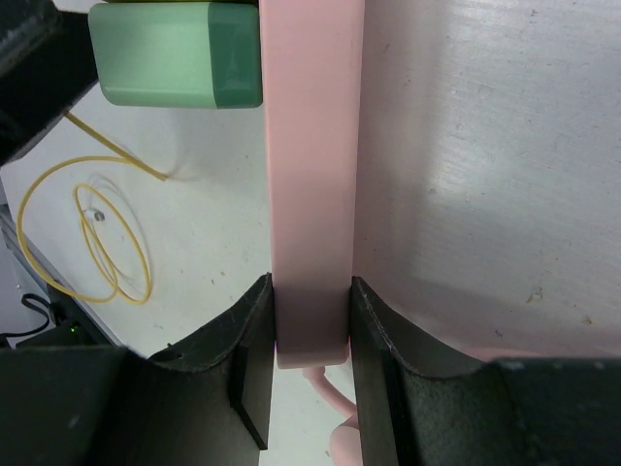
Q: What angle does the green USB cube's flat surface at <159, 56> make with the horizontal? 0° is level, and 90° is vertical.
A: 20°
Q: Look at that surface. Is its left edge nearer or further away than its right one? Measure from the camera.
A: further away
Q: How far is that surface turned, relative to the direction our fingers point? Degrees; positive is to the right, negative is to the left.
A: -23
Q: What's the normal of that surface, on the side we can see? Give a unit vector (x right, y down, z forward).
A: [-0.36, 0.29, -0.89]
